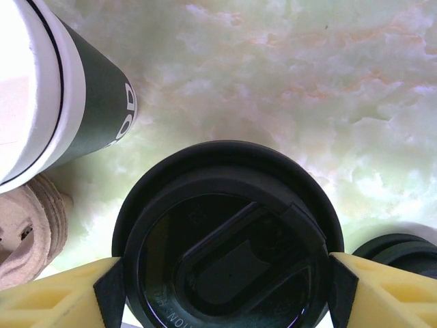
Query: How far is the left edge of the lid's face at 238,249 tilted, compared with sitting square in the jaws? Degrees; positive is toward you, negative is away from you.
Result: -4
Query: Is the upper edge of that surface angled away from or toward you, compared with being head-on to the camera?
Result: toward
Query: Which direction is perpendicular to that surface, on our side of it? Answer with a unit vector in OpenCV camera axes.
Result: [-0.09, 0.11, -0.99]
